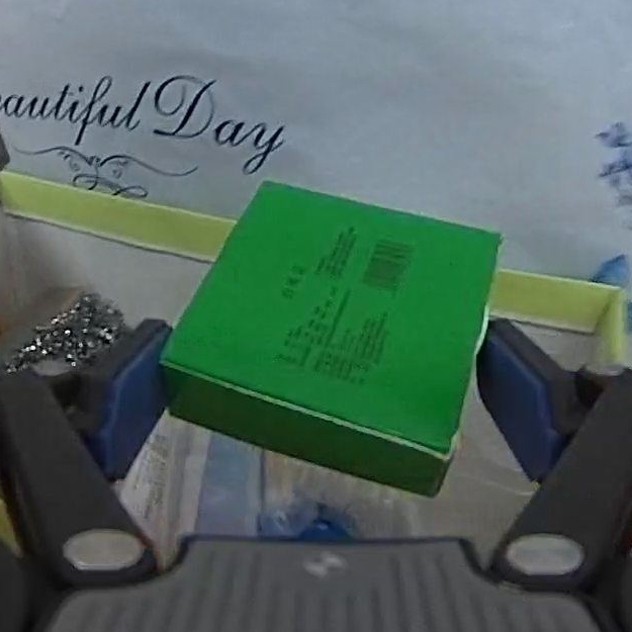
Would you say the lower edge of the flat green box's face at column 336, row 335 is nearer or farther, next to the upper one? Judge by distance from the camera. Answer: nearer
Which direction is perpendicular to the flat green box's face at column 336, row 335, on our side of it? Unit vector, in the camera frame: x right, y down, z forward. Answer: (0.02, -0.65, -0.76)
